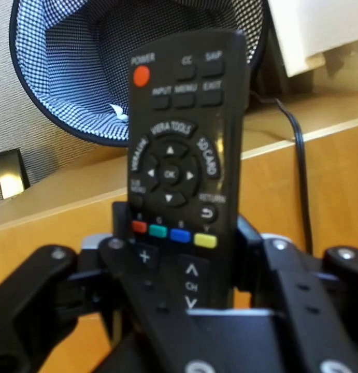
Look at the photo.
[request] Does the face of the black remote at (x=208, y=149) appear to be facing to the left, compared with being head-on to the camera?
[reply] Yes
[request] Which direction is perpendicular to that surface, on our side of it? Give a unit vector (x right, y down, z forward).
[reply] [-0.41, 0.08, -0.91]
